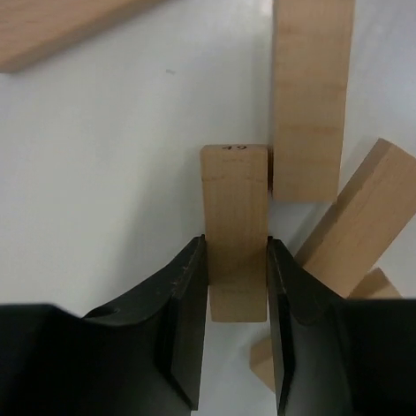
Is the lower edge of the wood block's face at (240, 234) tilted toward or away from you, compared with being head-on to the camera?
away
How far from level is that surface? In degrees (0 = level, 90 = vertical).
2 degrees
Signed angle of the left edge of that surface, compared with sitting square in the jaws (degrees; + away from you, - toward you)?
-1
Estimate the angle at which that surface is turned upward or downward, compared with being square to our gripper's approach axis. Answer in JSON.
{"direction": "up", "degrees": 31}
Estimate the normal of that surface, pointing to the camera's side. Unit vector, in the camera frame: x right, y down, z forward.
[-0.11, 0.33, -0.94]
